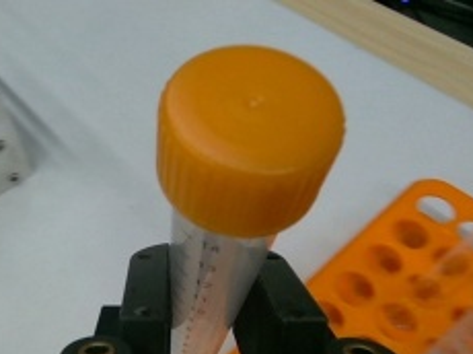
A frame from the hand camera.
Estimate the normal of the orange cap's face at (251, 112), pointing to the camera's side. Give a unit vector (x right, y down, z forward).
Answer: [0.13, -0.56, -0.82]
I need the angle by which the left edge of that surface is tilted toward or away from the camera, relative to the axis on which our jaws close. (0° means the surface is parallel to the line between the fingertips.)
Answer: 2° away
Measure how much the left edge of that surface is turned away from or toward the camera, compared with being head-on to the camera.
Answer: 11° toward
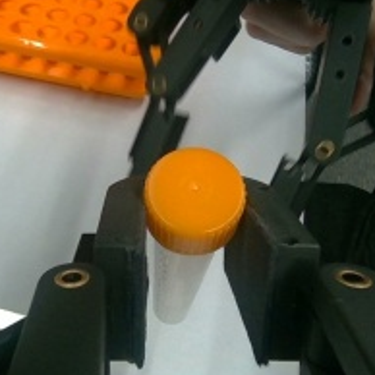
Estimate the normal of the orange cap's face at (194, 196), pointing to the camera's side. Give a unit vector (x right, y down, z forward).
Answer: [0.11, -0.56, -0.82]
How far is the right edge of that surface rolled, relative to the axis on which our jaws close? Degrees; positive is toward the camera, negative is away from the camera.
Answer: -2
